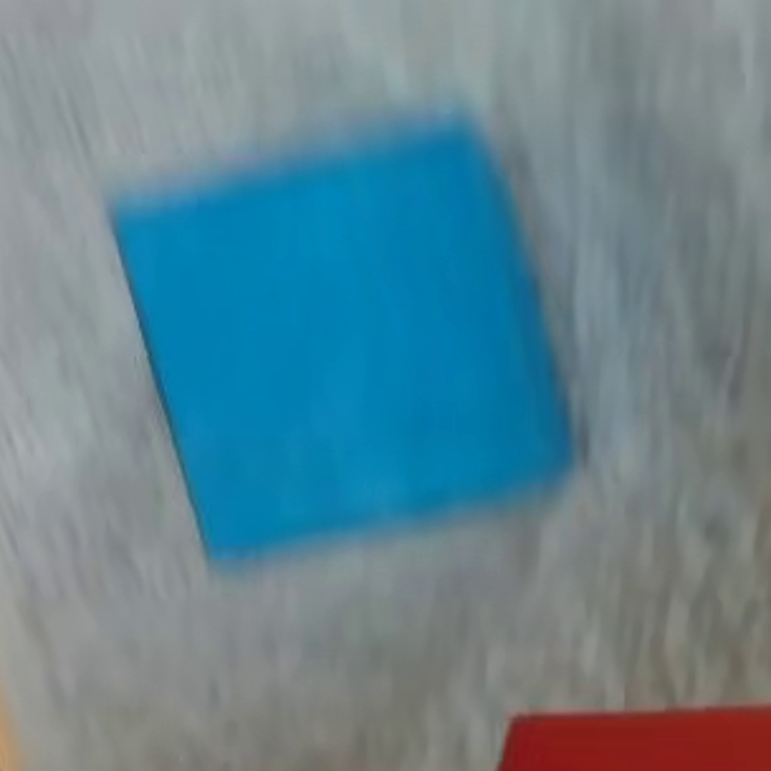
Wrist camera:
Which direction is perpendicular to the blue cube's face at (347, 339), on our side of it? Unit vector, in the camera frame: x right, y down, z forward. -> [-0.13, 0.02, -0.99]
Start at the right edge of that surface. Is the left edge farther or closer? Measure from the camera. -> Farther
